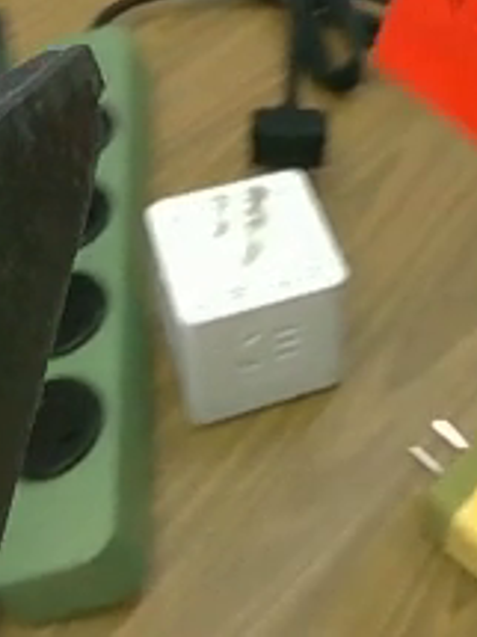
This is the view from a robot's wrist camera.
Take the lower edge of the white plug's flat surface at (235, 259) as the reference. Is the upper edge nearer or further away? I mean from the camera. Further away.
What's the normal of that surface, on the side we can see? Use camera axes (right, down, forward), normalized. [-0.04, -0.58, -0.81]
